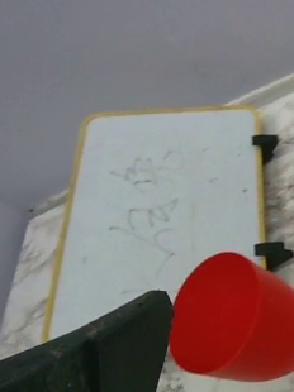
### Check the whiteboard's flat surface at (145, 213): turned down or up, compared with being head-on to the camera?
up

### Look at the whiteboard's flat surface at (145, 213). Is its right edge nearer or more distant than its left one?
nearer

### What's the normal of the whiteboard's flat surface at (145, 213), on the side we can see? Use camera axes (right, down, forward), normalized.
[-0.25, -0.57, -0.78]

